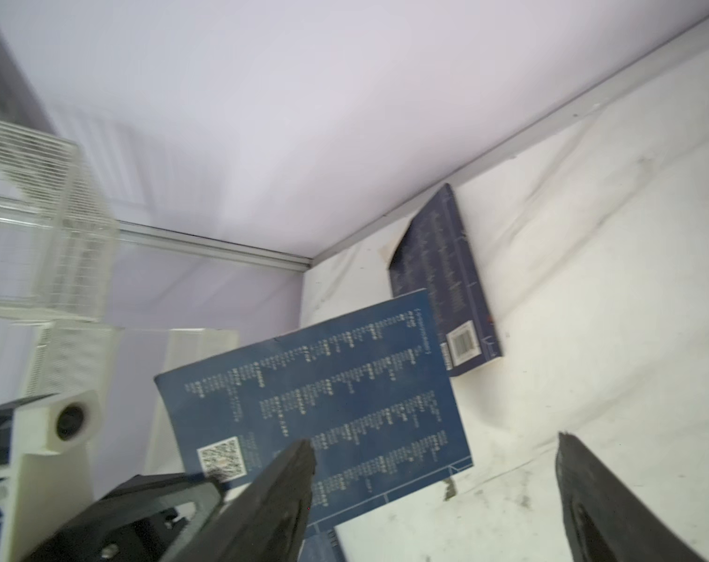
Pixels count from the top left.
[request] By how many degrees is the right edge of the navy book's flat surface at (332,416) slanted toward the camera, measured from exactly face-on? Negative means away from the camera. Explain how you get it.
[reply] Normal (right, down, forward): x=-0.05, y=-0.08, z=-1.00
Result: 6
